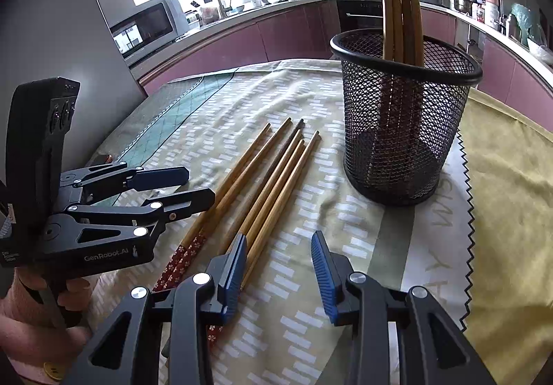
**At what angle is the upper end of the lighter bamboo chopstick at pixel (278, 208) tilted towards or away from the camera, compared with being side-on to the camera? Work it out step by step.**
Ends: upper (317, 131); lower (237, 285)
Axis, lower to upper (right, down, forward): (0.42, -0.78, 0.47)
Result: Away from the camera by 29°.

